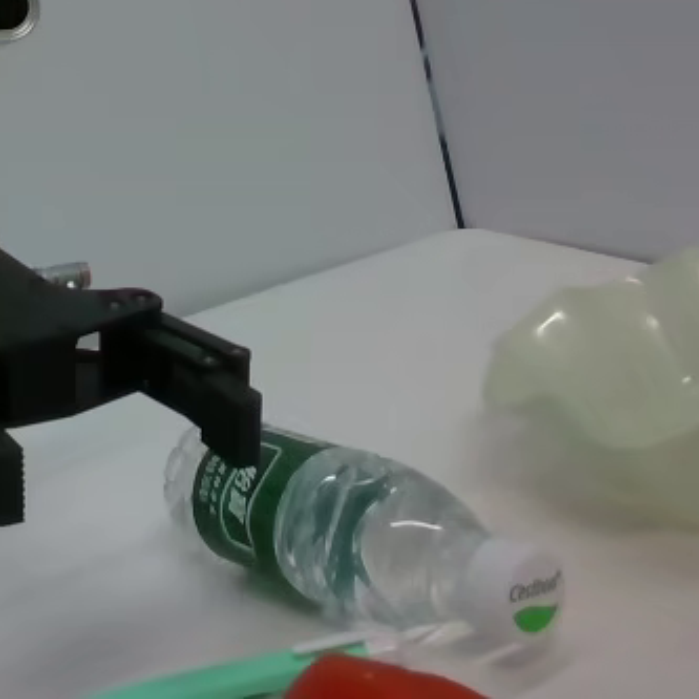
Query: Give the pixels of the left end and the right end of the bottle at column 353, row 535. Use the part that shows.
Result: column 163, row 478 and column 562, row 599
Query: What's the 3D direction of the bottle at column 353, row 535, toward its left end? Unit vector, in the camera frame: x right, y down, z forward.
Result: [-0.76, -0.11, 0.64]
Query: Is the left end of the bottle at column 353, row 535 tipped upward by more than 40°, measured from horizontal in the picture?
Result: no
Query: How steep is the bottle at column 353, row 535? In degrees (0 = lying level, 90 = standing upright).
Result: 2°
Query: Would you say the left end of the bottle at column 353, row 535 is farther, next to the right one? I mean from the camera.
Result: yes
